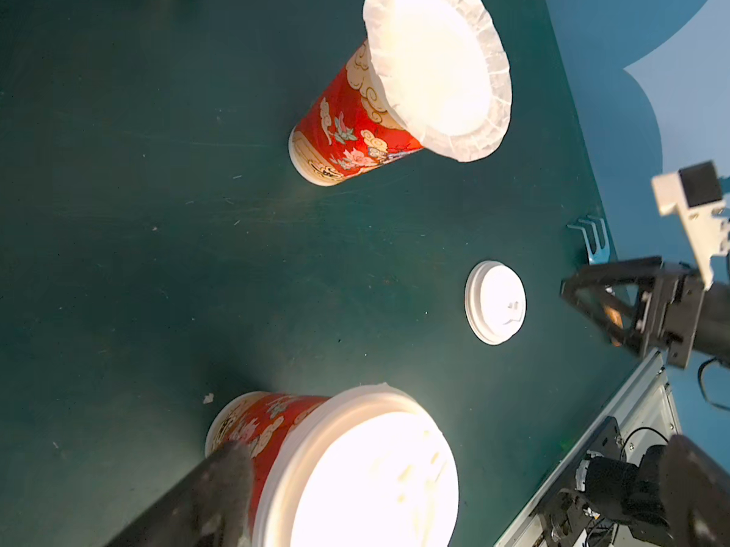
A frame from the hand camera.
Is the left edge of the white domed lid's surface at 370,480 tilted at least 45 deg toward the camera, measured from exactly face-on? No.
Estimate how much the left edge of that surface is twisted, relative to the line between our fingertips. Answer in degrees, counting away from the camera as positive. -36
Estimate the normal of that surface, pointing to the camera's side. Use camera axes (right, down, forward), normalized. (0.39, -0.03, -0.92)
